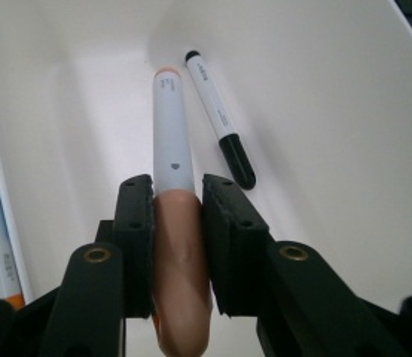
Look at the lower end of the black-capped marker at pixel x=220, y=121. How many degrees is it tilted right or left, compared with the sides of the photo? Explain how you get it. Ends: lower x=250, y=189; upper x=189, y=51
Result: 24 degrees right.
